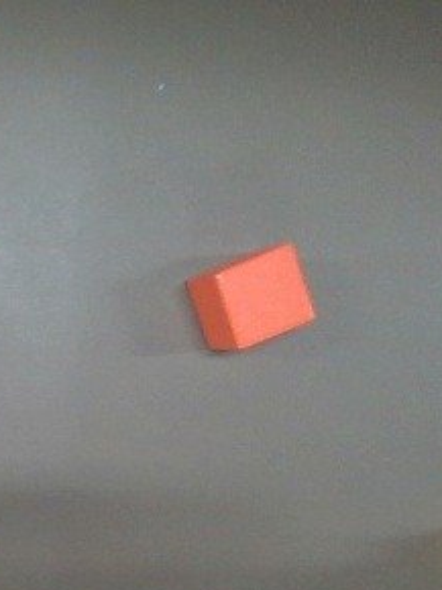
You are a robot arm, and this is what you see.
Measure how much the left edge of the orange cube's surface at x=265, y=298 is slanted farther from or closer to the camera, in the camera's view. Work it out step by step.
Normal (right, down, forward): (0.37, 0.06, -0.93)
Result: 24° closer to the camera.
